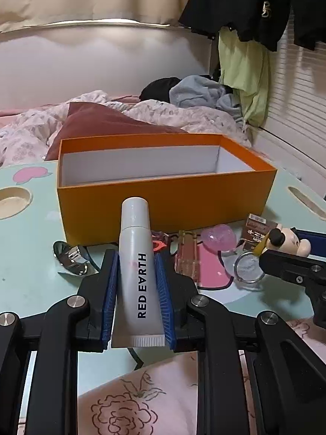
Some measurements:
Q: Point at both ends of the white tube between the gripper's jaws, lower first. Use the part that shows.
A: (139, 347) and (134, 197)
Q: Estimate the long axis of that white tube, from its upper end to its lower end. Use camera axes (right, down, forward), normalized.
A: [0.11, 0.68, -0.72]
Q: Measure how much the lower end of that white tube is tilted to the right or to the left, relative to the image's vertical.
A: 2° right
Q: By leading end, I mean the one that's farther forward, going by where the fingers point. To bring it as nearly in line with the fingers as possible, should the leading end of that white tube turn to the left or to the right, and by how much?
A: turn it 1° right
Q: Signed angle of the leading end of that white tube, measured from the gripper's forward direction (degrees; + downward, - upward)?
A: -24
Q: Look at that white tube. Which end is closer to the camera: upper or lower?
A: lower
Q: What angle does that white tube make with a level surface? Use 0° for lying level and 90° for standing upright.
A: 6°
